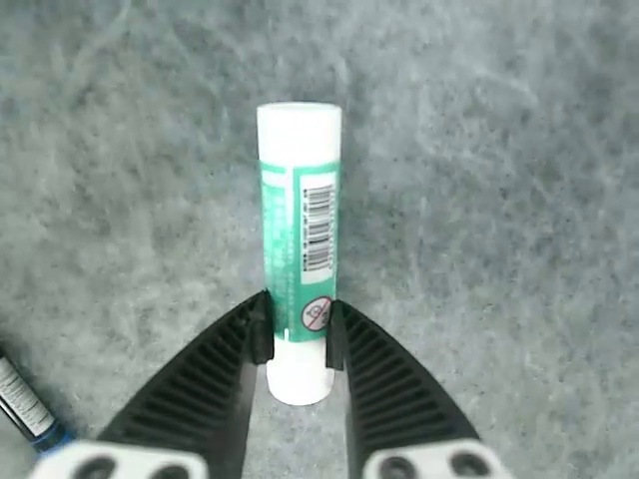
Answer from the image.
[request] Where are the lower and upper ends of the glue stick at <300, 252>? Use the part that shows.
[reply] <298, 404> and <302, 102>
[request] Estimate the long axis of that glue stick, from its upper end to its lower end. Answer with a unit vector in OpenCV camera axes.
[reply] [-0.03, 0.91, 0.41]
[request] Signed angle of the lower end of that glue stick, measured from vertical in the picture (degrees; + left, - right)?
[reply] 1
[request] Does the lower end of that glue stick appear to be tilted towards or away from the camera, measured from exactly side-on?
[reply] away
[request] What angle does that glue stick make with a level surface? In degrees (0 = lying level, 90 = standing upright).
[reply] 4°
